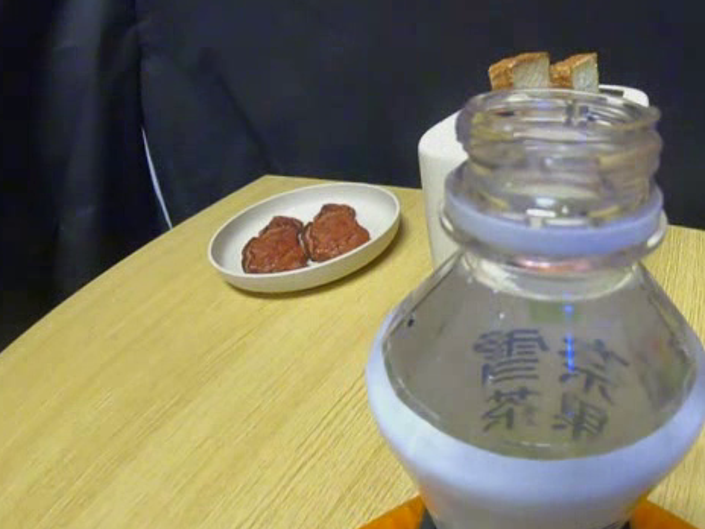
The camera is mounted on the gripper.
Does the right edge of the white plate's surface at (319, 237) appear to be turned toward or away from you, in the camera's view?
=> toward
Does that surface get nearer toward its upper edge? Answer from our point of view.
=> no
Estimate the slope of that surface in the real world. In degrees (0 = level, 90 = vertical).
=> 6°
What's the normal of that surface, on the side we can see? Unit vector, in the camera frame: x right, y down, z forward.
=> x=-0.26, y=-0.78, z=-0.57
